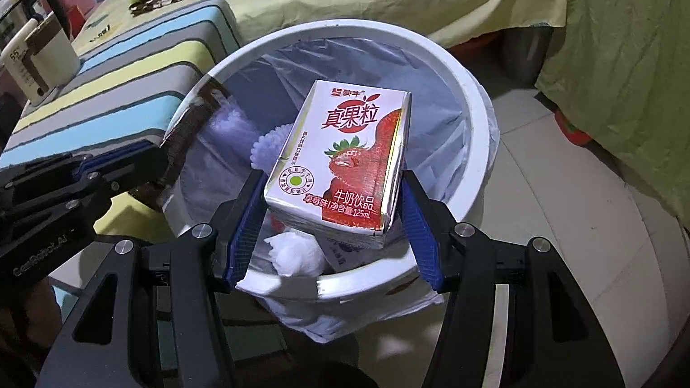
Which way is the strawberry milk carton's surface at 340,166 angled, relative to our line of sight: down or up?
Up
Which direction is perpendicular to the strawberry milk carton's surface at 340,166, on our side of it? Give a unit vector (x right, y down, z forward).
[-0.08, -0.37, -0.93]
